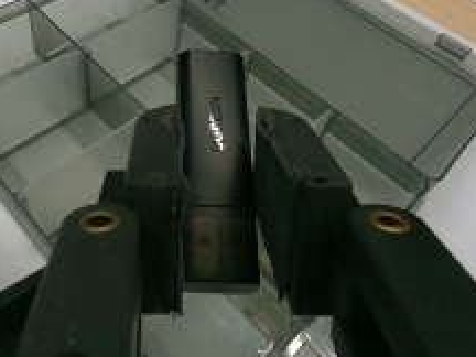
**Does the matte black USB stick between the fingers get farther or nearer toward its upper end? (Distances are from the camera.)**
Farther.

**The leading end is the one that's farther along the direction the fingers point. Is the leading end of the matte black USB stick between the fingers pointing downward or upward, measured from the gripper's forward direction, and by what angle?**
46 degrees upward.

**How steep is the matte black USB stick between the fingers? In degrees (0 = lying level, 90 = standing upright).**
14 degrees.

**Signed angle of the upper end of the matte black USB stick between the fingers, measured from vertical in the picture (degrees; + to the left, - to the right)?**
3

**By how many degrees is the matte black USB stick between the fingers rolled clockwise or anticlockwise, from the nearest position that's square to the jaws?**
1 degree anticlockwise.

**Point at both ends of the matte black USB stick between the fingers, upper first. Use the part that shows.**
[213, 49] and [225, 291]

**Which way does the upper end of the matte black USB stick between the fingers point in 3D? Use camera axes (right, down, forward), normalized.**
(-0.06, -0.95, 0.31)

